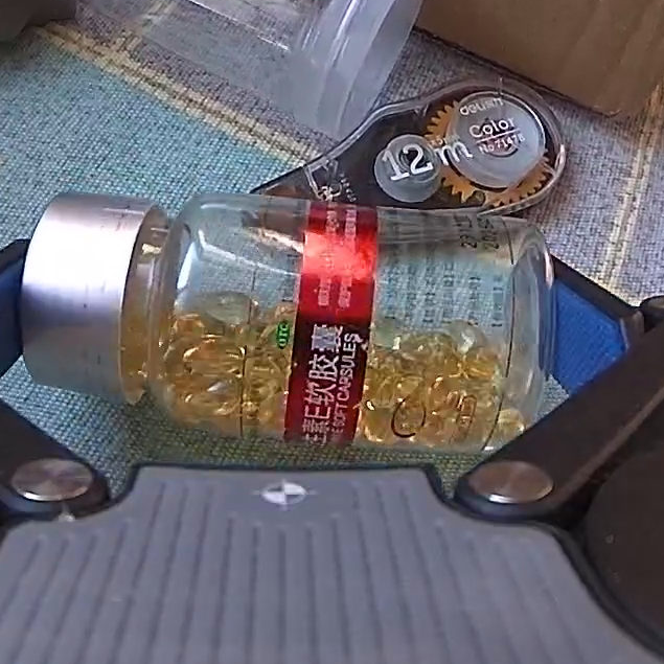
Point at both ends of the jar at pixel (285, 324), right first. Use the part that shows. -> (551, 348) and (21, 280)
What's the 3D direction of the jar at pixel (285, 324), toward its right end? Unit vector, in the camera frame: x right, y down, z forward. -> (0.99, 0.12, 0.08)
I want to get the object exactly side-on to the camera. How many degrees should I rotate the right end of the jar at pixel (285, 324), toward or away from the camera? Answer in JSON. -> {"turn": "toward", "degrees": 1}
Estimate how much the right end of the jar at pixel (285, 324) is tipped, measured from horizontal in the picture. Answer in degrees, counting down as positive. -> 7
